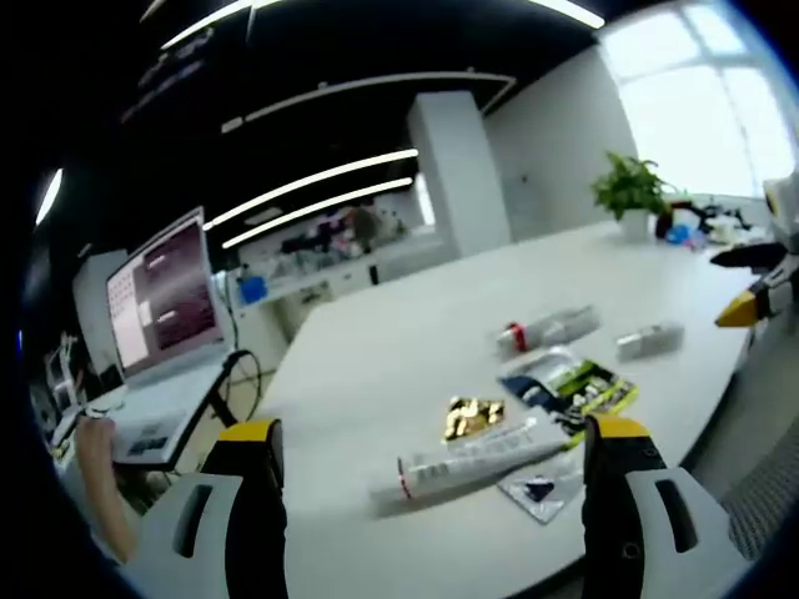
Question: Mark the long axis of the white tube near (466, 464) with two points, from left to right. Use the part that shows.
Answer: (368, 486) and (561, 426)

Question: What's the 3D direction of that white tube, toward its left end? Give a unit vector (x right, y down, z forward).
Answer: (-0.97, 0.22, -0.04)

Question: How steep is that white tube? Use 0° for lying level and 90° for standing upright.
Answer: 5°

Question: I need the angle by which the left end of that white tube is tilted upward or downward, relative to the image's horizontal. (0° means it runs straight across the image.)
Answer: 17° downward

